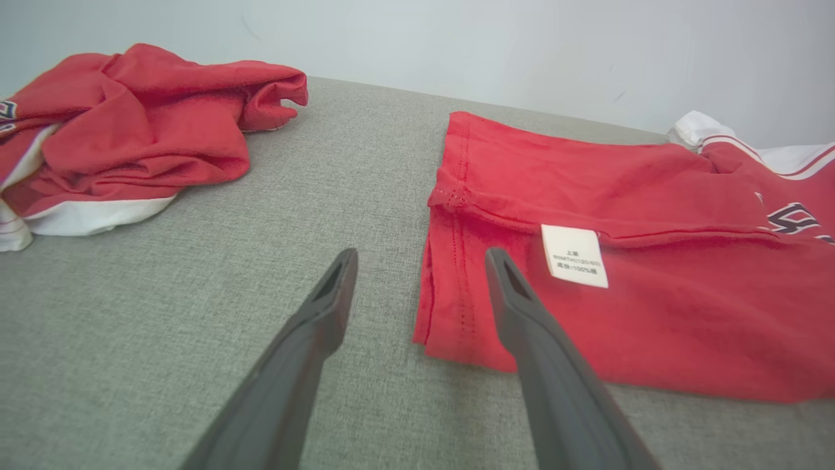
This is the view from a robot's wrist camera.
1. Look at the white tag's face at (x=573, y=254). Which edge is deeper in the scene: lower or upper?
upper
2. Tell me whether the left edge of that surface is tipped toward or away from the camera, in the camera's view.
toward
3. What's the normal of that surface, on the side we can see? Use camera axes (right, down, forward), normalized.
(0.12, -0.69, -0.71)
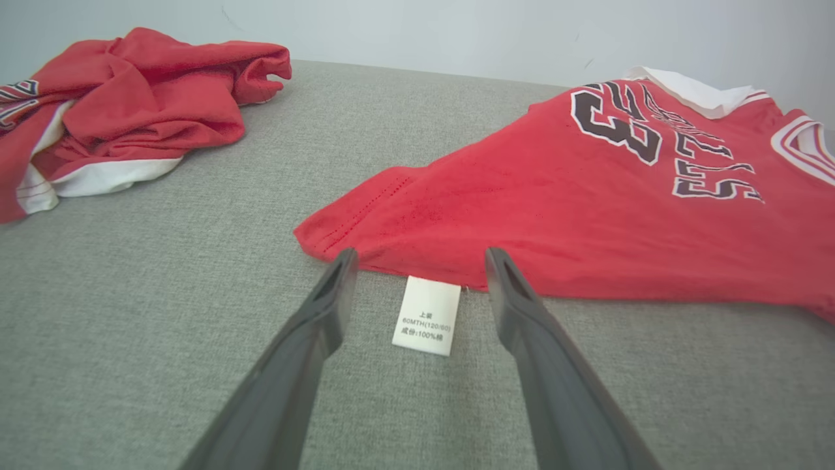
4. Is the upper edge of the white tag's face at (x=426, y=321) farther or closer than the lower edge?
farther
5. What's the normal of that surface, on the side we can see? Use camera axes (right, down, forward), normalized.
(0.06, -0.60, -0.79)
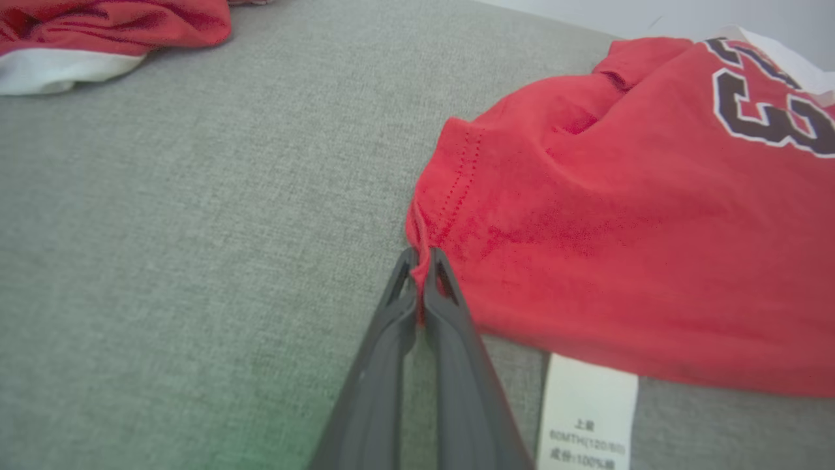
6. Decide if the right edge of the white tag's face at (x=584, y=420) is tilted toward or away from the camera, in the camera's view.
away
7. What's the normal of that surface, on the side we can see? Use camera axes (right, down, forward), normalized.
(0.09, -0.49, -0.87)
